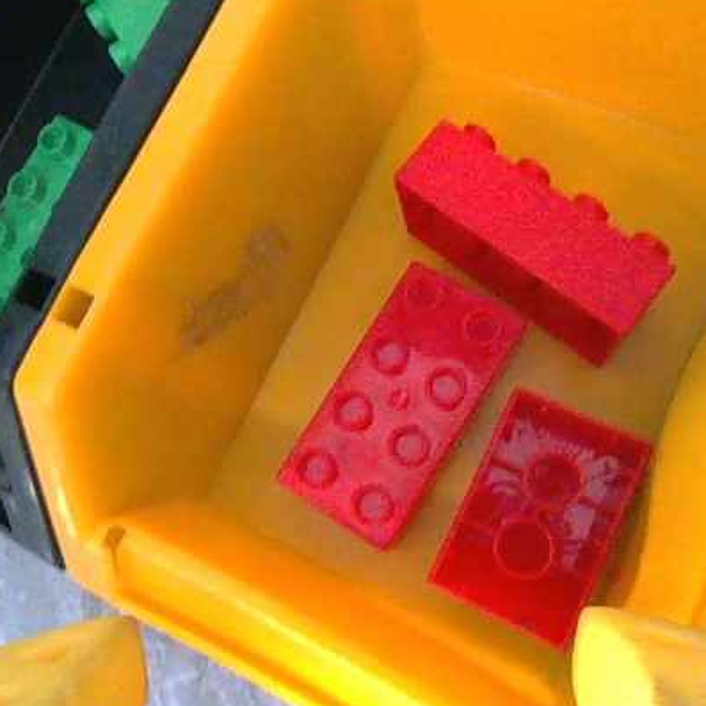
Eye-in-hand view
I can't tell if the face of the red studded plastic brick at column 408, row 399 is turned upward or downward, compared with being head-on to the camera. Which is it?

up

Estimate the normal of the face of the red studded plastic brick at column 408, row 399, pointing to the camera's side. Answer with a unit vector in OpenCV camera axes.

x=-0.16, y=-0.24, z=-0.96

